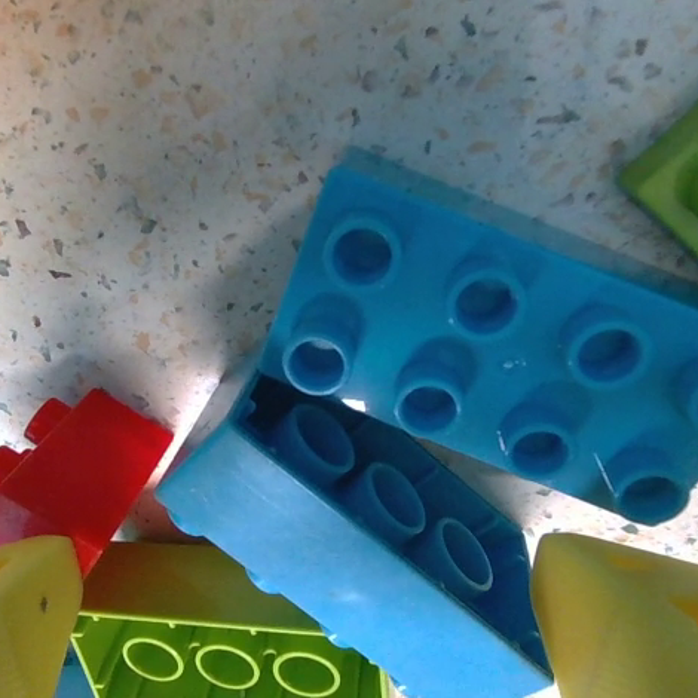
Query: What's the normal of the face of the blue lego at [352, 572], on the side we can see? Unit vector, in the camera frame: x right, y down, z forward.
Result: [-0.14, 0.49, -0.86]
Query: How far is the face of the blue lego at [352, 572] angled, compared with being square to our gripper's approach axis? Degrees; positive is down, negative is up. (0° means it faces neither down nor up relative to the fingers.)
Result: 3
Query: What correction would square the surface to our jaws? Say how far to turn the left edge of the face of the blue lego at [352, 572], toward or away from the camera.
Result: turn it 12° toward the camera
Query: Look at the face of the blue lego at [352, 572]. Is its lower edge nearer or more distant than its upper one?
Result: more distant
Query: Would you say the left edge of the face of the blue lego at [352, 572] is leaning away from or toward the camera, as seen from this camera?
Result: away from the camera
